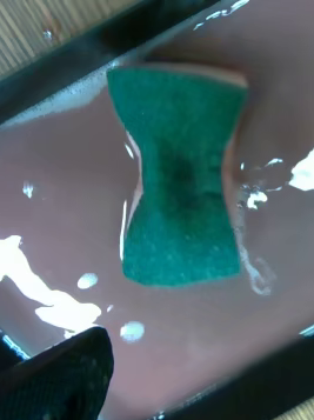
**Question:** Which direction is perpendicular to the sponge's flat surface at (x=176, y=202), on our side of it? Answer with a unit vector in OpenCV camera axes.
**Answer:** x=0.07, y=0.28, z=-0.96

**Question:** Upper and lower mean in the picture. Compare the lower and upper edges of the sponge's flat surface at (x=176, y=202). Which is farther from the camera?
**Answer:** the lower edge

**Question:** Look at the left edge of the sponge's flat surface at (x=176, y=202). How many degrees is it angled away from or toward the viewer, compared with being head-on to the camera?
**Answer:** toward the viewer by 7 degrees

